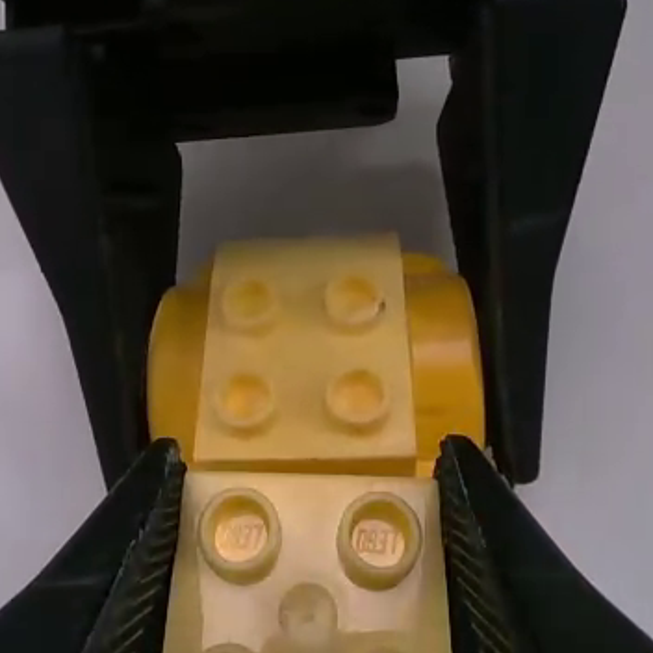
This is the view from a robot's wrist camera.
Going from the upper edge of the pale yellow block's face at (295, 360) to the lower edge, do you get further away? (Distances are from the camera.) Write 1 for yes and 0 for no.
0
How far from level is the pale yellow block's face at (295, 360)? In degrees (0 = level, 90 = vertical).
3 degrees
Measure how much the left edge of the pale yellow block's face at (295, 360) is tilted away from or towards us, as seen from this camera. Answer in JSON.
{"direction": "away", "degrees": 4}
